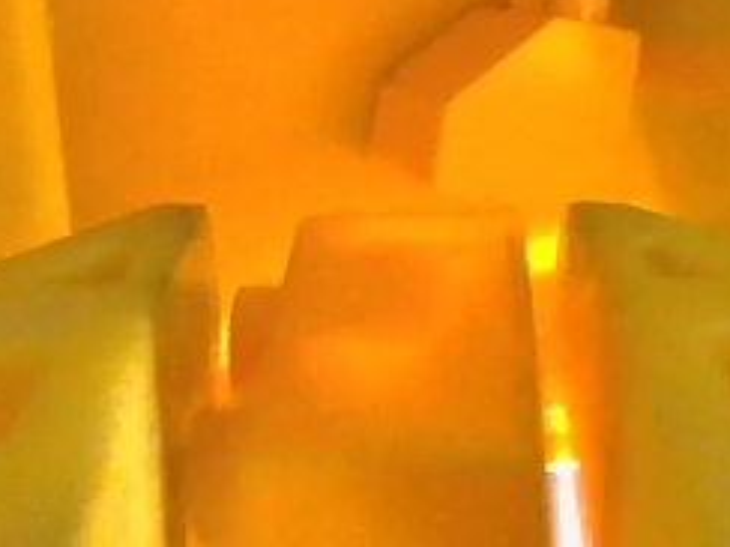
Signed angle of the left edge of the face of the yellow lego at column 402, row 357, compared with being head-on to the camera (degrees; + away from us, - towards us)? 3
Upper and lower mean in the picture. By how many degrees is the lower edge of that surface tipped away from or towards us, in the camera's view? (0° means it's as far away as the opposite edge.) towards by 51 degrees
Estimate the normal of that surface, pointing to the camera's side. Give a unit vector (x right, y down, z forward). [-0.05, -0.81, -0.58]
